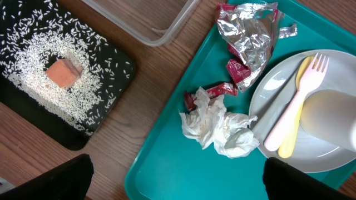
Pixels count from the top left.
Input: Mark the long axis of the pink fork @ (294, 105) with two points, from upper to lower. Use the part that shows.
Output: (325, 55) and (268, 149)
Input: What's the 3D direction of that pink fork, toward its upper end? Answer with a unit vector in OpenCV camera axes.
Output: x=0.36, y=-0.89, z=-0.28
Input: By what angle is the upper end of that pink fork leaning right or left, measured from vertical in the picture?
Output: 31° right.
